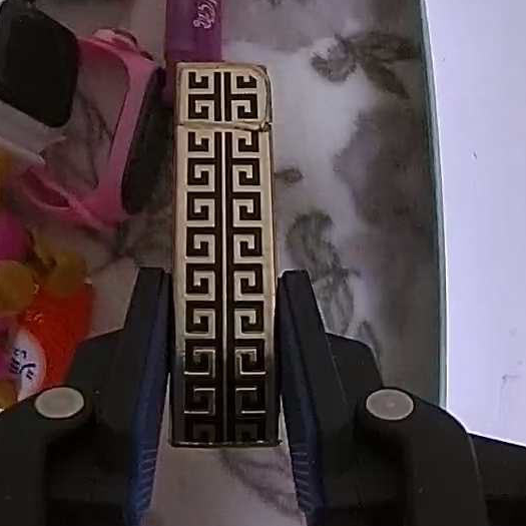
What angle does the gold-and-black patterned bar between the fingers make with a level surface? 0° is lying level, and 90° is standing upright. 7 degrees
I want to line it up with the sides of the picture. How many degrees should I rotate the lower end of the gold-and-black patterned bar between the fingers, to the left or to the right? turn it to the right by 1 degree
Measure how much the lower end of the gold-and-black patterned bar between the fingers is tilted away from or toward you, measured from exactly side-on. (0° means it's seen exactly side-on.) toward me by 19 degrees
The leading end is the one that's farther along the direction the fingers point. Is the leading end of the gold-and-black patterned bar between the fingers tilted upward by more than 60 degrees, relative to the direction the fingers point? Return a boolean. false
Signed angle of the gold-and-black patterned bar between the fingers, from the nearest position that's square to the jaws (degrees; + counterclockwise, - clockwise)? -1
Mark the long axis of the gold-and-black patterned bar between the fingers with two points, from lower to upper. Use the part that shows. (220,448) and (225,61)
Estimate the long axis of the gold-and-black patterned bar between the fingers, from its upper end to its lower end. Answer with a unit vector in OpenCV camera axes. x=0.01, y=0.96, z=-0.28
